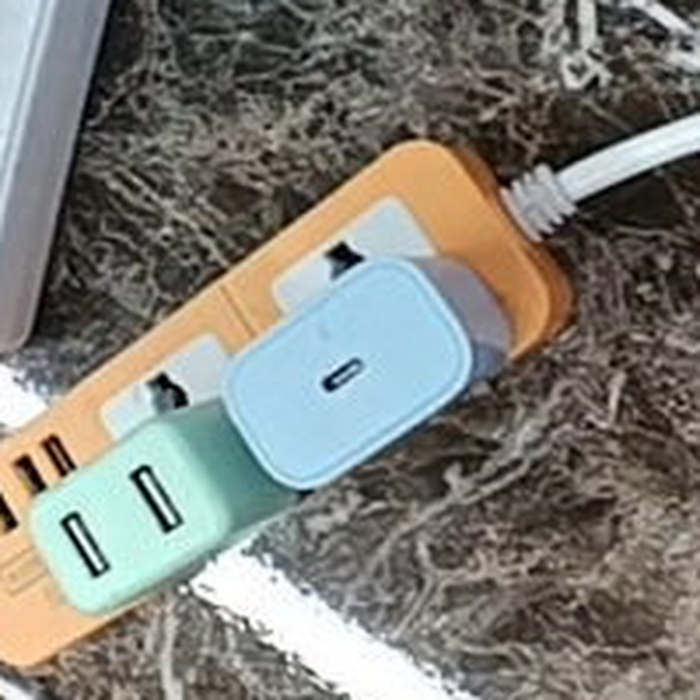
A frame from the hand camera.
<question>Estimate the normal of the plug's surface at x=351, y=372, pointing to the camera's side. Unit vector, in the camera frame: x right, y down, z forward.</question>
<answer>[-0.29, 0.05, -0.96]</answer>
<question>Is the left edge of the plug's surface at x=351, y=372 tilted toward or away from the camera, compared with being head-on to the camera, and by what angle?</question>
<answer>17 degrees away.</answer>
